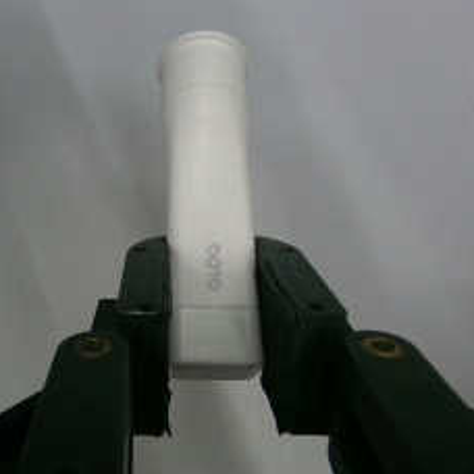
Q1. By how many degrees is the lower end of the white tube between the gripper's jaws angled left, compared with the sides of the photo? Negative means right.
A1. -3

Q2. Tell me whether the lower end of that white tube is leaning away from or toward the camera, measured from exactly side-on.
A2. toward the camera

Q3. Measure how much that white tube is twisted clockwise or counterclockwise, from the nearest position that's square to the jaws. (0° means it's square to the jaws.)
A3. 1° counterclockwise

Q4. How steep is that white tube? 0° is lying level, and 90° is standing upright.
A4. 8°

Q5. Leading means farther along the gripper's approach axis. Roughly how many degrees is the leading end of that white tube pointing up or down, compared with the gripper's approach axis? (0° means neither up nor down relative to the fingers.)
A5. 51° up

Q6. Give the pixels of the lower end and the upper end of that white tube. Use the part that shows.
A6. (219, 379) and (202, 31)

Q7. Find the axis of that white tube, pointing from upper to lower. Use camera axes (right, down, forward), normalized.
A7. x=0.07, y=0.93, z=-0.37

